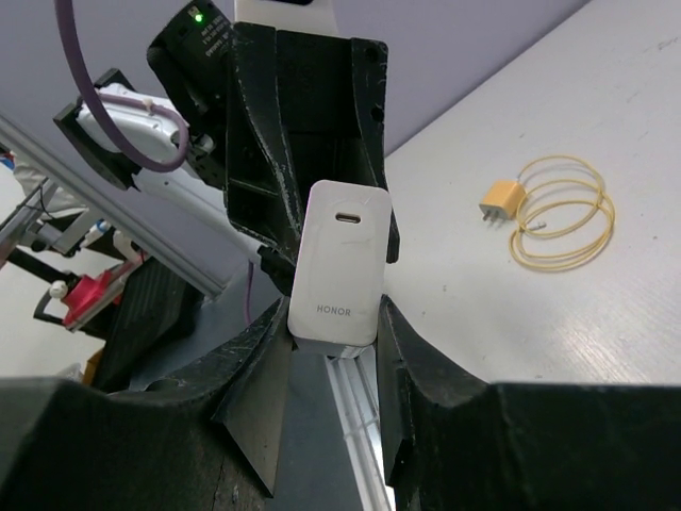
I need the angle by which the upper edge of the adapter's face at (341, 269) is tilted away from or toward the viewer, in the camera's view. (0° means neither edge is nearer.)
away by 11 degrees
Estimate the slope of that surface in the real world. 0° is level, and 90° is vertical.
51 degrees
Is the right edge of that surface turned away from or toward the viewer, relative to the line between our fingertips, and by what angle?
away by 6 degrees
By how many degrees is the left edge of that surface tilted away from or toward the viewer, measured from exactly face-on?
toward by 4 degrees
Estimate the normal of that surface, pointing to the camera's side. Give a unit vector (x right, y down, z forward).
(0.06, -0.22, -0.97)
